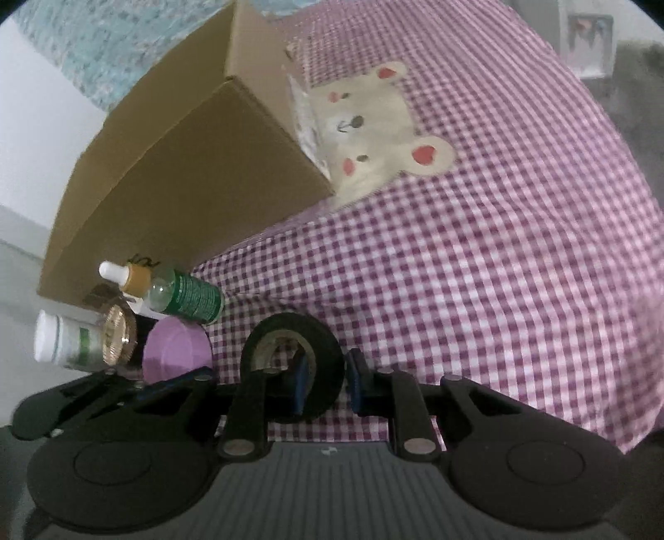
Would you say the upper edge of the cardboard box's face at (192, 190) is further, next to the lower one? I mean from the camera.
Nope
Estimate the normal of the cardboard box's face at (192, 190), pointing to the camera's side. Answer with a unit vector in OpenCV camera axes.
(0.20, 0.86, -0.47)
